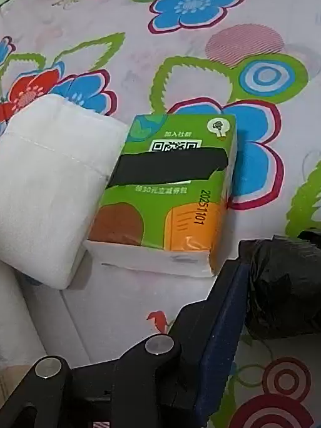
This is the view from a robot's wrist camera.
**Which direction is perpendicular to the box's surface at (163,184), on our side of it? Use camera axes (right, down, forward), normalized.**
x=-0.30, y=-0.54, z=-0.79

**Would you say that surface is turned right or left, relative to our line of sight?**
left

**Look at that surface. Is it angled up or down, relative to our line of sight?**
up

